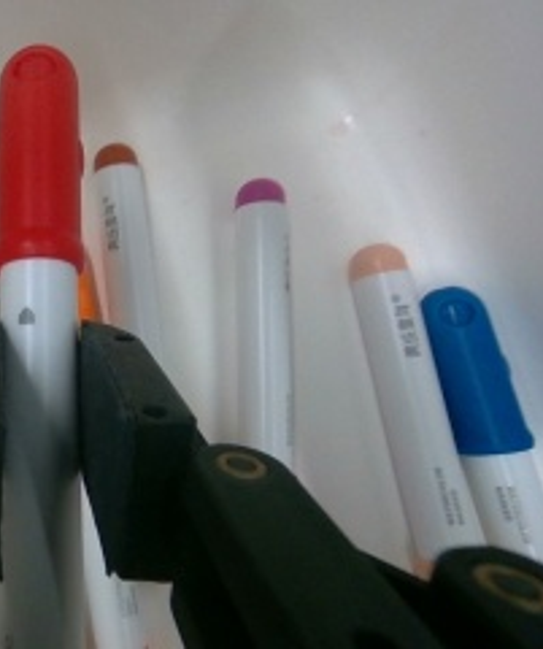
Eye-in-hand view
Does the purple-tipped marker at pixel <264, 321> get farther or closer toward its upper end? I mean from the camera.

Farther.

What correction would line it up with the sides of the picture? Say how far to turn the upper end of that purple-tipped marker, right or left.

Turn it right by 2 deg.

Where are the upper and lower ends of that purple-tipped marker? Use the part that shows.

<258, 179> and <269, 465>

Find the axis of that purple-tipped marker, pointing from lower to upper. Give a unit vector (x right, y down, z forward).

x=-0.04, y=-0.97, z=0.22

